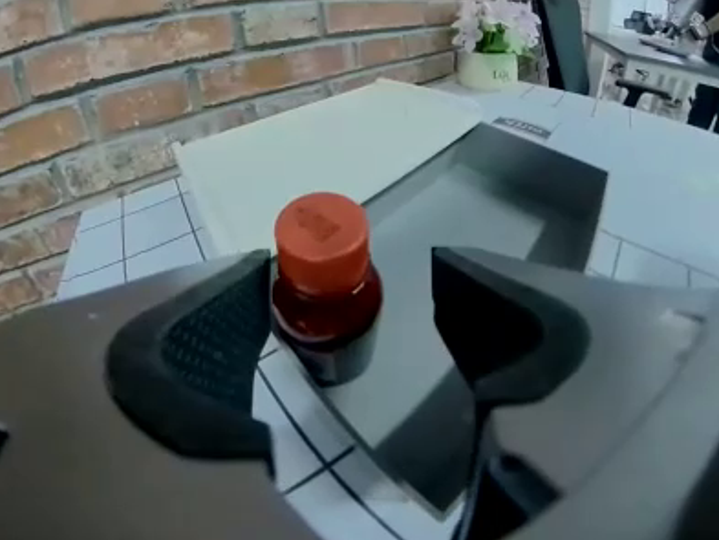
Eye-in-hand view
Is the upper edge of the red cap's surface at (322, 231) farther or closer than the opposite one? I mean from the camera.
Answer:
farther
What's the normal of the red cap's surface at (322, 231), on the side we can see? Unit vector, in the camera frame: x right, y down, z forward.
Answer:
x=-0.01, y=-0.47, z=-0.88
